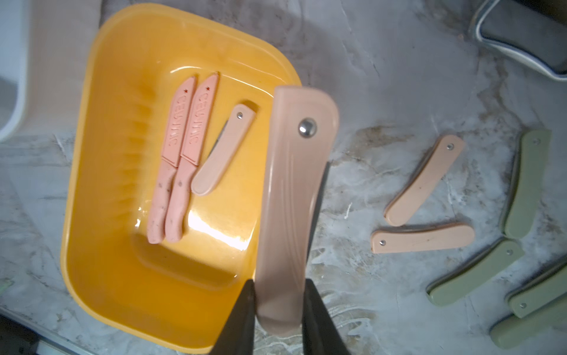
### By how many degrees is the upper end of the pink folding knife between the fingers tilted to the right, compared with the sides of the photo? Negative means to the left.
10

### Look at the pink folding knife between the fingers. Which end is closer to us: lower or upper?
Upper

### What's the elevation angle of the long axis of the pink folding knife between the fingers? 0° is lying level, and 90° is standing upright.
7°

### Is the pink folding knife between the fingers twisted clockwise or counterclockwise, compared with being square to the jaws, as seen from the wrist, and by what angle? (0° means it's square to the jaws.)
8° CW

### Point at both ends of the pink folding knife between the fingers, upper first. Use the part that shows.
(x=310, y=87) and (x=269, y=332)

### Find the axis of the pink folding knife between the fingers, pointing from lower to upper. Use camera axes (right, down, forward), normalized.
[0.16, -0.95, -0.28]

